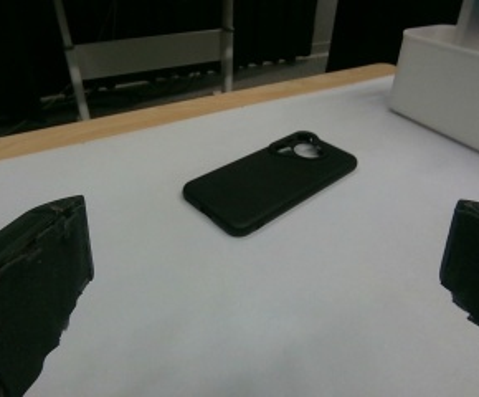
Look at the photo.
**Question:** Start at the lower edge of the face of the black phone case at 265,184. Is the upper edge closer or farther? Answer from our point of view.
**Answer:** Farther.

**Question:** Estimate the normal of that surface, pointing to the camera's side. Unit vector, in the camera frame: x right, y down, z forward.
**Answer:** (0.05, -0.78, -0.62)

